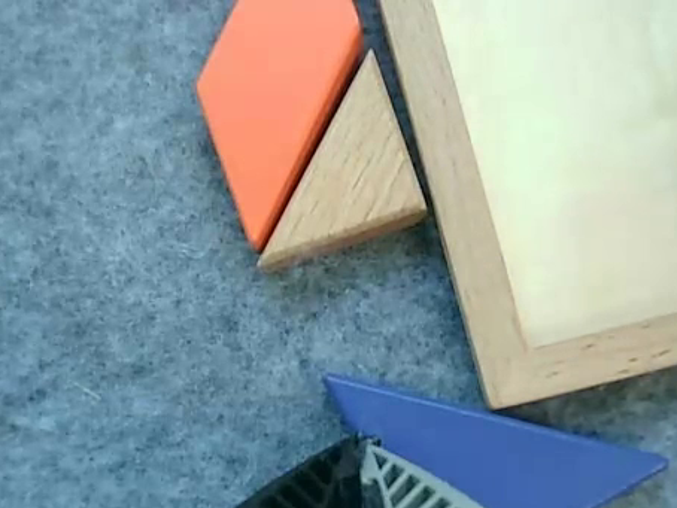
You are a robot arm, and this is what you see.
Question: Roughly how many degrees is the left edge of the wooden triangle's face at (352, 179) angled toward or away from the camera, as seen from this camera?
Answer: Away by 7°

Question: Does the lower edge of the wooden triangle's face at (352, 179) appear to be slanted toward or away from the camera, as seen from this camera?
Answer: Toward

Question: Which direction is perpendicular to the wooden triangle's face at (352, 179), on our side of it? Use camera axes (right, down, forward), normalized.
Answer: x=-0.14, y=-0.28, z=-0.95

